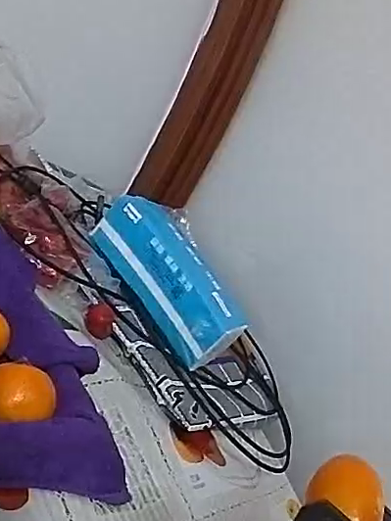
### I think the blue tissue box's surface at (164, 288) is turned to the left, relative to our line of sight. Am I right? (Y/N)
Y

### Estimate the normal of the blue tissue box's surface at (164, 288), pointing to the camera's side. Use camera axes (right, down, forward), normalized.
[-0.35, 0.01, -0.94]

